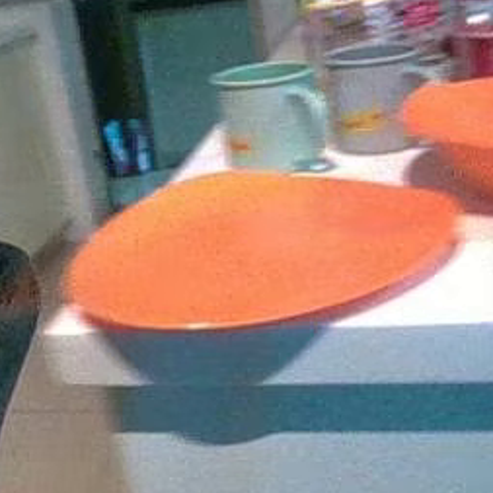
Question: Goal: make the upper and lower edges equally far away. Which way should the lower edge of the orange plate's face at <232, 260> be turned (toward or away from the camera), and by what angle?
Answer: turn it away from the camera by 66 deg

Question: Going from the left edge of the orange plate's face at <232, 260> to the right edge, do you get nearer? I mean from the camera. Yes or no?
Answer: yes

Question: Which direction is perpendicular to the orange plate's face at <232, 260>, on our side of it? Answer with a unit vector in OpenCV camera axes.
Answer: (-0.12, -0.91, -0.39)

